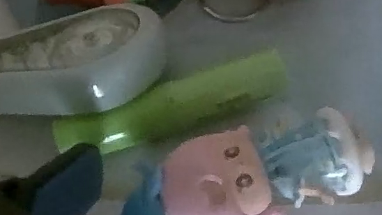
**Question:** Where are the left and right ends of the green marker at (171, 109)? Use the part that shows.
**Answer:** (57, 148) and (285, 68)

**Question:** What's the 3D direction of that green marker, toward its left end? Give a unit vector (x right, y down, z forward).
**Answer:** x=-0.94, y=0.34, z=-0.02

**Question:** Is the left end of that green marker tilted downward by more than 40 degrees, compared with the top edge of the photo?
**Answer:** nope

